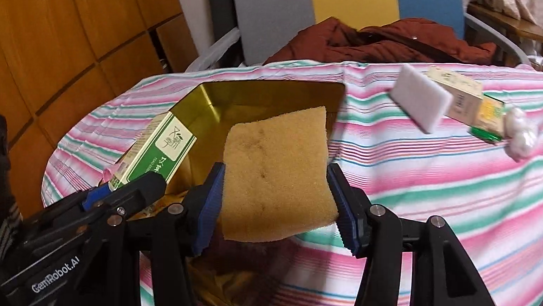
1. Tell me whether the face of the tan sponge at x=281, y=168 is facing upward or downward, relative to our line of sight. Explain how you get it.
Normal (right, down, forward): x=-0.20, y=-0.49, z=-0.85
Result: Up
